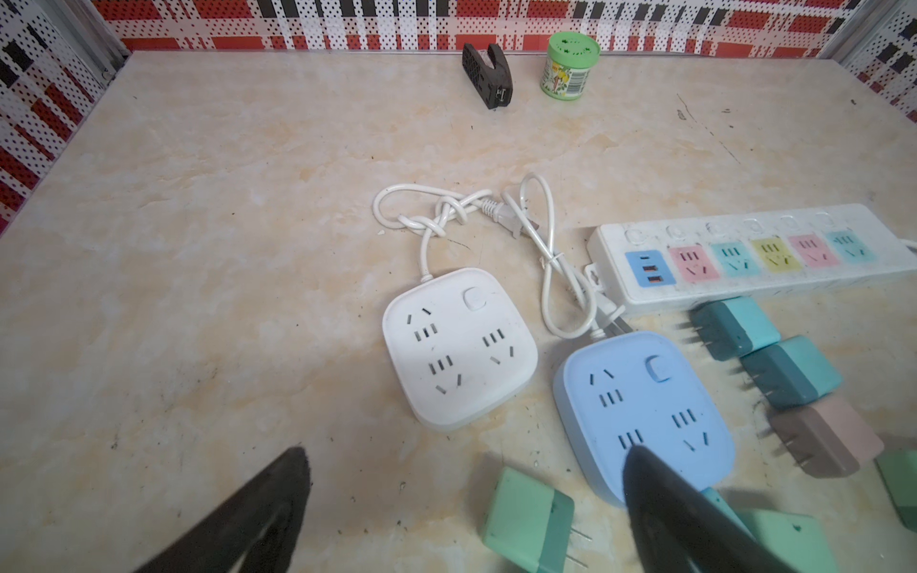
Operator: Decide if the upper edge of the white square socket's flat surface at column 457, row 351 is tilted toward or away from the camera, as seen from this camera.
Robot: Away.
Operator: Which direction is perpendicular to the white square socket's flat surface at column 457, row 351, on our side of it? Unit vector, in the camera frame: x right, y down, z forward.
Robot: x=0.05, y=-0.51, z=-0.86
